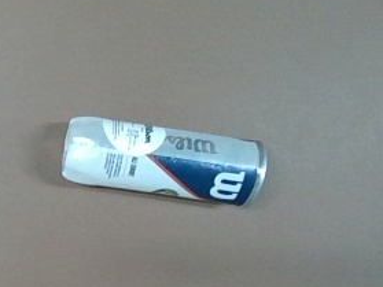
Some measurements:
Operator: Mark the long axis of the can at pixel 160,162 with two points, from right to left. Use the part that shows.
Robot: 264,179 and 64,146
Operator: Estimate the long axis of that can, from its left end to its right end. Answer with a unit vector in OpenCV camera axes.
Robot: x=0.95, y=0.18, z=0.27
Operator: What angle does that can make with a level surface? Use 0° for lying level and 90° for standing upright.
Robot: 0°
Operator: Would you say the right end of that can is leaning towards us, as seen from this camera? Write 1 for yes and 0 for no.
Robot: 0
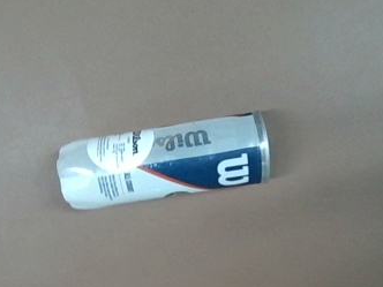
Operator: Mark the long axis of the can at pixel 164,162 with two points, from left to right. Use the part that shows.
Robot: 59,181 and 272,143
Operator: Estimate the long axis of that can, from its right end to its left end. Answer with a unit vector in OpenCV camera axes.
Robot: x=-0.99, y=0.17, z=-0.01
